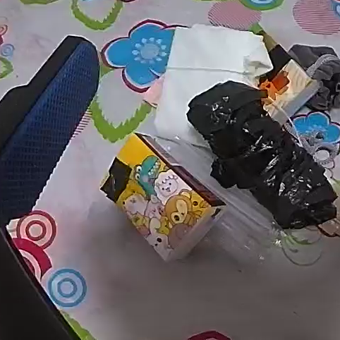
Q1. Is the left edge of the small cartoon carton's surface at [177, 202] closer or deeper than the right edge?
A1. deeper

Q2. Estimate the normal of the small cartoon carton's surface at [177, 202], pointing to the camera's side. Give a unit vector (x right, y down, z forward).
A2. x=-0.59, y=0.02, z=-0.81

